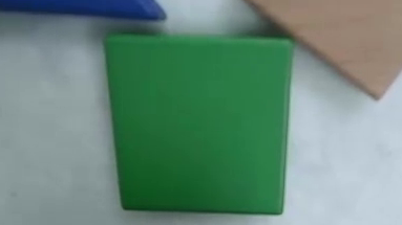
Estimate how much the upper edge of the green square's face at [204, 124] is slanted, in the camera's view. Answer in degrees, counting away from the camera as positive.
-9
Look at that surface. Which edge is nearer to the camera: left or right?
The right edge.
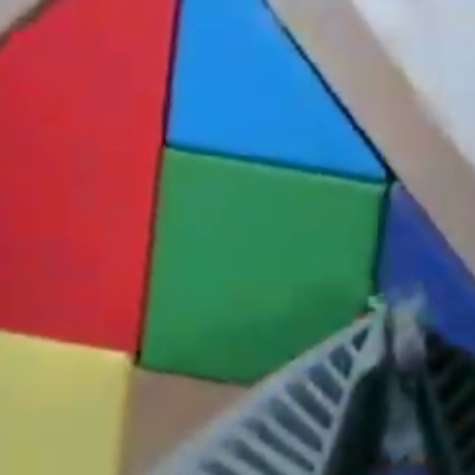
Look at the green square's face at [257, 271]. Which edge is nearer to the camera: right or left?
The right edge.
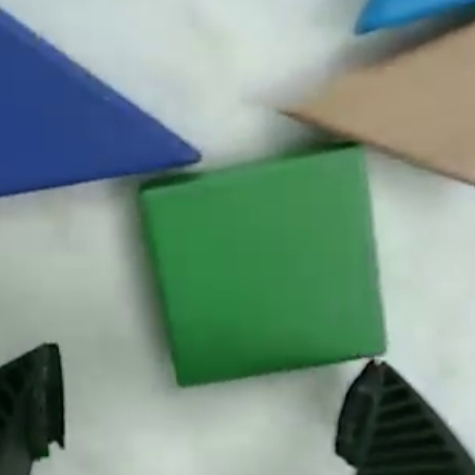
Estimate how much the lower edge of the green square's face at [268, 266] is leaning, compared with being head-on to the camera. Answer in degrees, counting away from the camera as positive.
18
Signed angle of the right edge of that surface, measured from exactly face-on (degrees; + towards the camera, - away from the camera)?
-7
